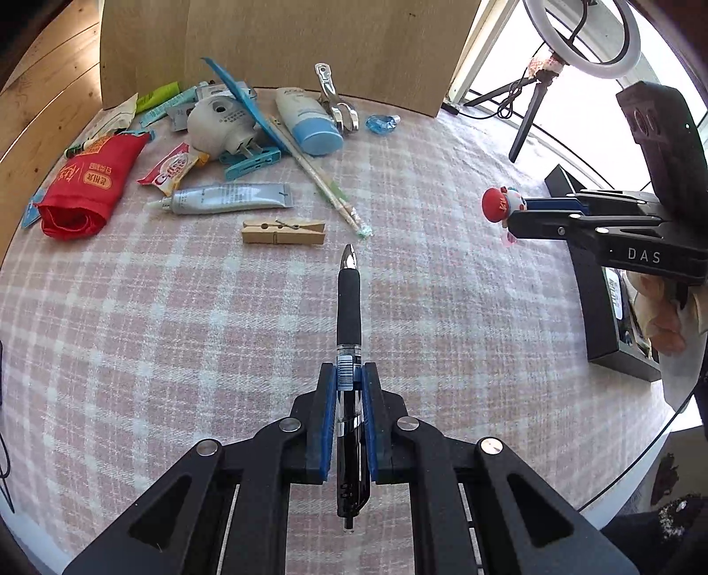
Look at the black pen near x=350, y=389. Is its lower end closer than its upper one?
Yes.

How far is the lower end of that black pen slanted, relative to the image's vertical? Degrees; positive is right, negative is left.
1

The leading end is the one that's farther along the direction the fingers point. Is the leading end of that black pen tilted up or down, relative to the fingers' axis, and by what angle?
Up by 43°.

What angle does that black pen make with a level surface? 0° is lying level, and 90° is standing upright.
9°.

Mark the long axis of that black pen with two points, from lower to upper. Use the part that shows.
x=353, y=530 and x=346, y=244

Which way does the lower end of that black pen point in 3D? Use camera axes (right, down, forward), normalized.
(0.03, 0.83, -0.56)

